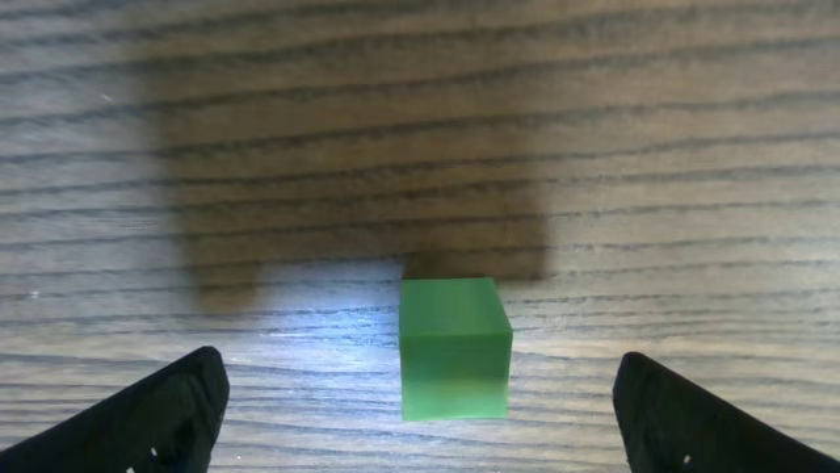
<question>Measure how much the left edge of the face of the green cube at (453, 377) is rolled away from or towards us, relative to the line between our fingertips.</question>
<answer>towards us by 3 deg</answer>
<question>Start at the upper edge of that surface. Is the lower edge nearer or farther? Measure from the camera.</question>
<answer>farther</answer>
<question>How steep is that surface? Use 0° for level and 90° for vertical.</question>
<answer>5 deg</answer>
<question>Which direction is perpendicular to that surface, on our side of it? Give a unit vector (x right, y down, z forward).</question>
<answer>(0.04, 0.27, -0.96)</answer>
